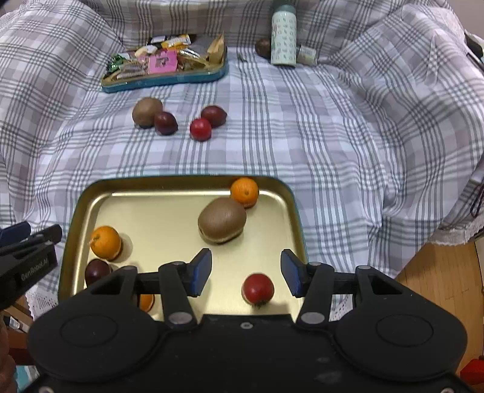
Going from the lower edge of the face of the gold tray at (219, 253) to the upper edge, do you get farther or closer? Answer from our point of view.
farther

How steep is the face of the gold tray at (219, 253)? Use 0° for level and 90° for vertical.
1°

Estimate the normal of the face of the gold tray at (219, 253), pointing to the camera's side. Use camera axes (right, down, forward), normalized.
(0.05, -0.49, -0.87)

